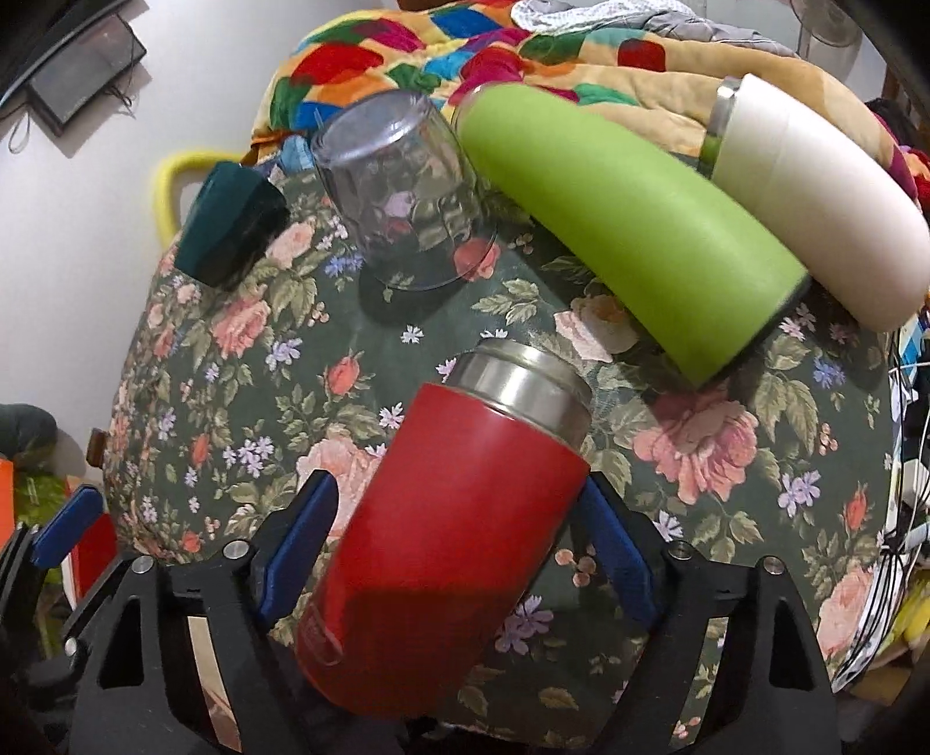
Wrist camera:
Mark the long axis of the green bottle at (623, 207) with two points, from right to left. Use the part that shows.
(757, 344) and (460, 105)
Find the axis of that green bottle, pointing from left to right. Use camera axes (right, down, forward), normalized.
[0.50, 0.77, -0.41]
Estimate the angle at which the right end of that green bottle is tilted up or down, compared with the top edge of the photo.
Down by 39 deg
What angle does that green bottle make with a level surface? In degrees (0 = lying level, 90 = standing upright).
0 deg
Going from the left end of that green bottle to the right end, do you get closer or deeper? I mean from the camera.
Closer
